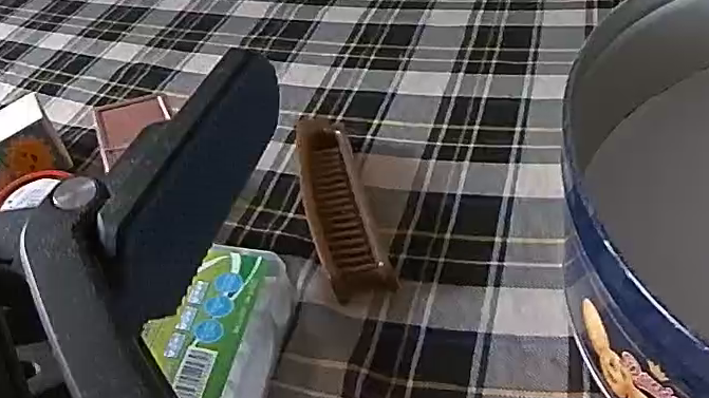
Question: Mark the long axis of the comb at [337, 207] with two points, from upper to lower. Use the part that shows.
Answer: [314, 114] and [364, 298]

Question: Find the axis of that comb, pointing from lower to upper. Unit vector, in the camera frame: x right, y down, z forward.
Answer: (-0.18, -0.66, 0.73)

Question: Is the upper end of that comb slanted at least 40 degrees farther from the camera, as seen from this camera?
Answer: Yes.

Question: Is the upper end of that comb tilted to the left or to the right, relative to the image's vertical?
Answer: To the left.

